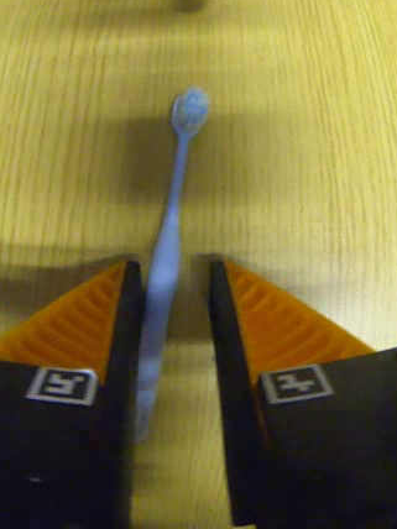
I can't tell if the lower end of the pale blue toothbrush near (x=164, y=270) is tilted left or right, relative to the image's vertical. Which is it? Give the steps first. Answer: Ends: lower (x=136, y=444); upper (x=189, y=87)
Result: left
